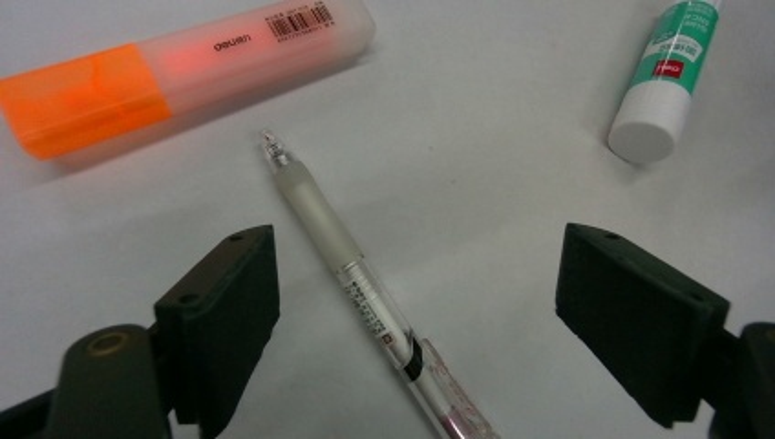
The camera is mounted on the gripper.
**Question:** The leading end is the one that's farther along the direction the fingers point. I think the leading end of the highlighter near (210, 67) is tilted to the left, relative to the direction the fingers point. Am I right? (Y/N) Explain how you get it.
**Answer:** Ends: right (373, 22); left (5, 123)
Axis, left to right (right, down, forward): (0.85, -0.41, 0.35)
Fingers: (0.00, -0.30, 0.95)
Result: N

